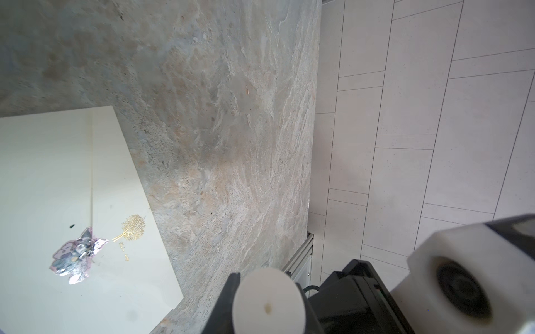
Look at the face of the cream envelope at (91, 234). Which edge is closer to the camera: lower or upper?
Upper
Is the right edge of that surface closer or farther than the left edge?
Farther
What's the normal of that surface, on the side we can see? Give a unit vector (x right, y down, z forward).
x=0.85, y=0.09, z=-0.52
